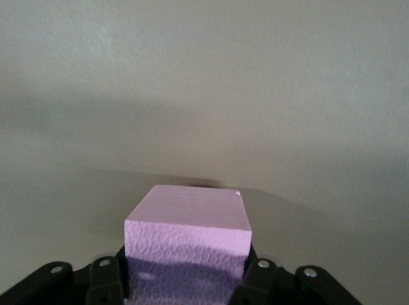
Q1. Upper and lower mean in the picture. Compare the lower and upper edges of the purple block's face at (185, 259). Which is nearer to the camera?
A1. Upper.

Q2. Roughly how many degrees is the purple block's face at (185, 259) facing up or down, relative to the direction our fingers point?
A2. 5° down.

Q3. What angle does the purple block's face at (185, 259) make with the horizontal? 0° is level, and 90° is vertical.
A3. 5°.

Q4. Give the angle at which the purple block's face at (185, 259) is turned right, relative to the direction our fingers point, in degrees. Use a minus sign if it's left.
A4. 0

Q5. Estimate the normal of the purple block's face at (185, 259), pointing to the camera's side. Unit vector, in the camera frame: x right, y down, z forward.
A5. (-0.02, 0.17, -0.99)

